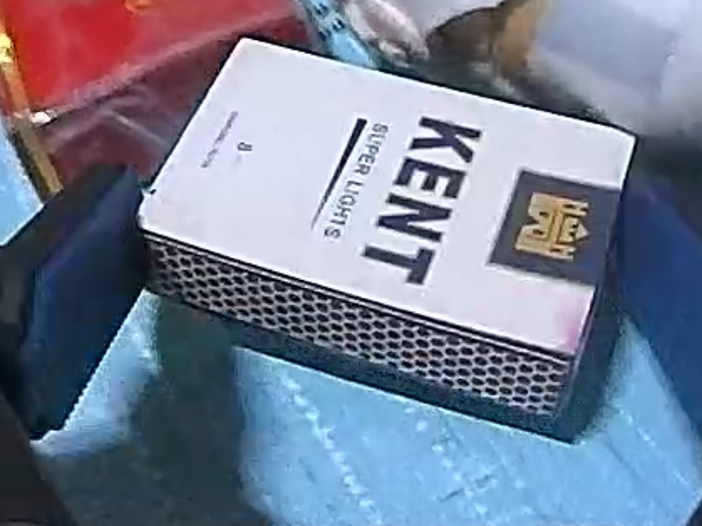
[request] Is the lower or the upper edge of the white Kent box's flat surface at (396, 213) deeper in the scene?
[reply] Upper.
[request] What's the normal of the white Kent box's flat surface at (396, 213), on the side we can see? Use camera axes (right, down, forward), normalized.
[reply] x=-0.02, y=-0.52, z=-0.86
